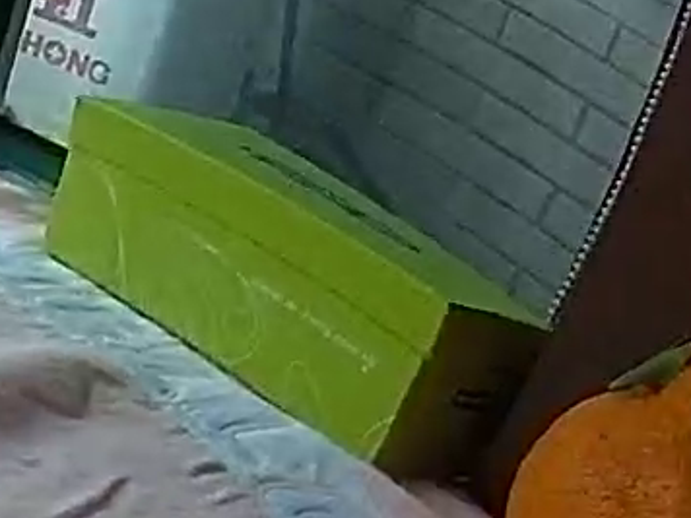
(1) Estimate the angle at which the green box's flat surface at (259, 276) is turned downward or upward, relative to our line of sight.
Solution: 4 degrees up
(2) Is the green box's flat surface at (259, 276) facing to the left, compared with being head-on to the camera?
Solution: yes
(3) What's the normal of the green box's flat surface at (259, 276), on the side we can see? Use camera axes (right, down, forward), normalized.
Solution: x=-0.47, y=-0.09, z=-0.88
